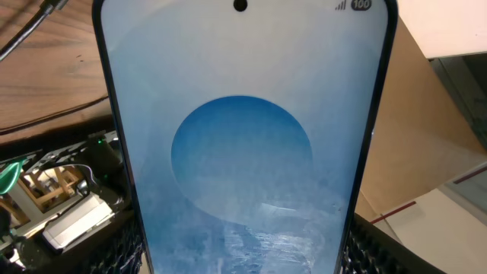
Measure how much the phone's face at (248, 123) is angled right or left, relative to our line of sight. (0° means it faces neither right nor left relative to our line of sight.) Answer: 2° left
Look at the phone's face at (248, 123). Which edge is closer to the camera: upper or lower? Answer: upper
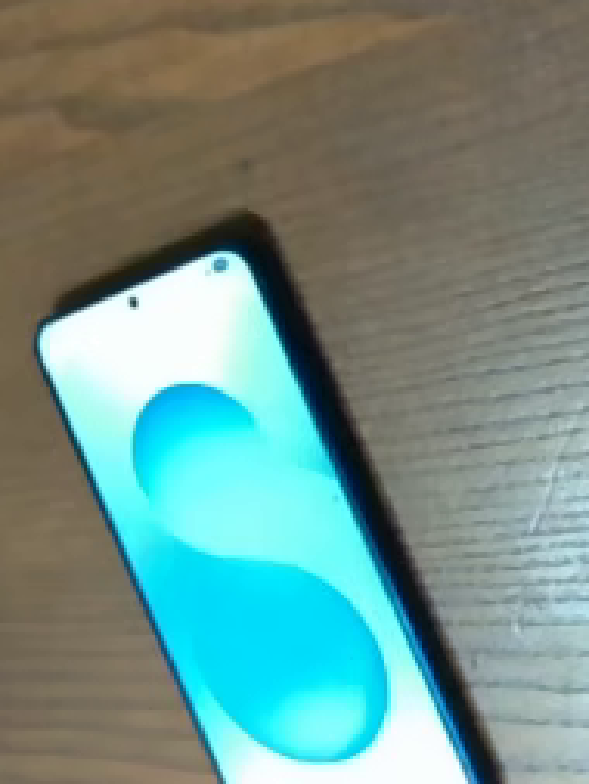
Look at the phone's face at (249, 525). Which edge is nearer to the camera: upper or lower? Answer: upper
